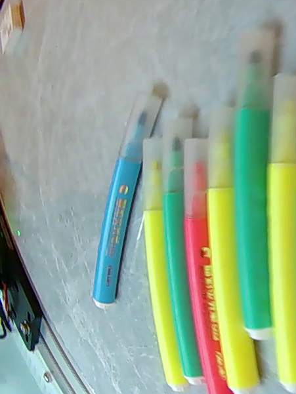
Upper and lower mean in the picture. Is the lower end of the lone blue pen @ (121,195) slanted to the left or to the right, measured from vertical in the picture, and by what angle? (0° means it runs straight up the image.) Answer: 12° left
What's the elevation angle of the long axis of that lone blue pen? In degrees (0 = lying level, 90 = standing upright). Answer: 0°
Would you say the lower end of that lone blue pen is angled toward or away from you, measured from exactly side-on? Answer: away
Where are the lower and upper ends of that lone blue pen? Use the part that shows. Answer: (104,307) and (151,85)
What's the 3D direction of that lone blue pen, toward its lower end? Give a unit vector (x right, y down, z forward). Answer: x=-0.24, y=0.91, z=0.33
